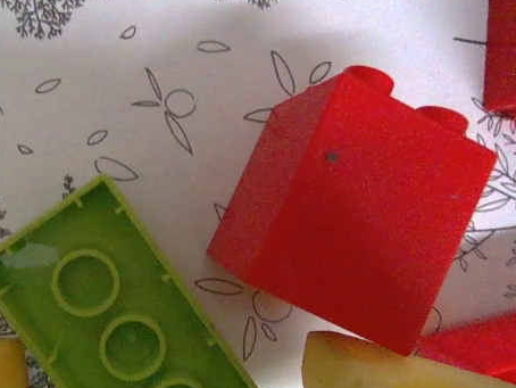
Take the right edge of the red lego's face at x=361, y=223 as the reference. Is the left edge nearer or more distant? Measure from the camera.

Nearer.

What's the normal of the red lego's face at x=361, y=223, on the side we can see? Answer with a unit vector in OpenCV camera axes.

(0.33, 0.02, -0.94)

